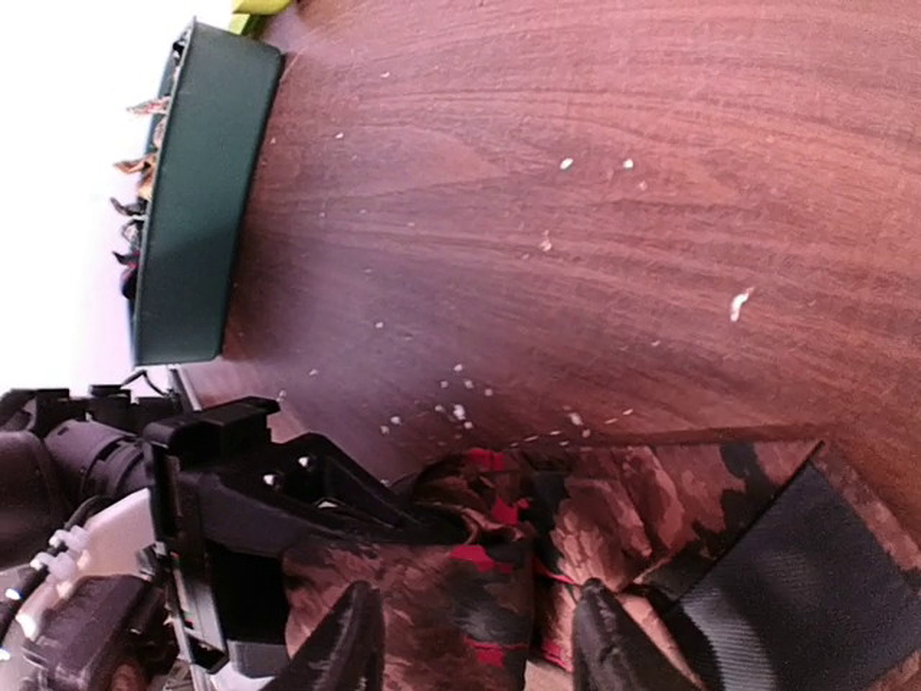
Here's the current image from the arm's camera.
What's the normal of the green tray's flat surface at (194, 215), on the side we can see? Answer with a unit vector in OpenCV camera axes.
(0.67, 0.44, -0.60)
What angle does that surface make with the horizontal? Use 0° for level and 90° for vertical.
84 deg
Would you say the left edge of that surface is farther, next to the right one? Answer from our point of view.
no
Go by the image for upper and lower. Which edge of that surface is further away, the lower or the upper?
the lower edge
